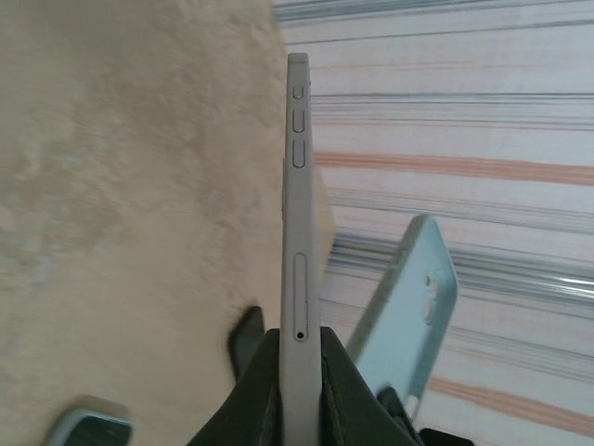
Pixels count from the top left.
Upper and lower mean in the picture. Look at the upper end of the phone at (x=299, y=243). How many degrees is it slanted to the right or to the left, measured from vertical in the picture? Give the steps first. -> Ends: upper (x=297, y=53); lower (x=300, y=445)
Result: 0°.
